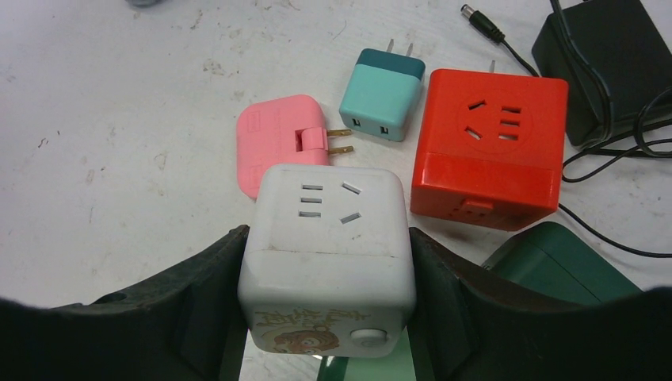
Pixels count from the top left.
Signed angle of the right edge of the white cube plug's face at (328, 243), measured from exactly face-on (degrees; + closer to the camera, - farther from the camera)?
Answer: -4
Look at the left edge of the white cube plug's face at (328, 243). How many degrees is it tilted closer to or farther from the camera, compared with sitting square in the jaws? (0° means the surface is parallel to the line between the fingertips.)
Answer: Closer by 4°
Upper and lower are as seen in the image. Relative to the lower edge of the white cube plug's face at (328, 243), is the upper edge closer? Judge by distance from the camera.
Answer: Nope
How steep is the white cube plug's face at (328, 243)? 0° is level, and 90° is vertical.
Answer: 29°
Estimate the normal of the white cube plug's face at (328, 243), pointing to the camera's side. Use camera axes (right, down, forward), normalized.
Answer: x=0.07, y=-0.65, z=-0.76
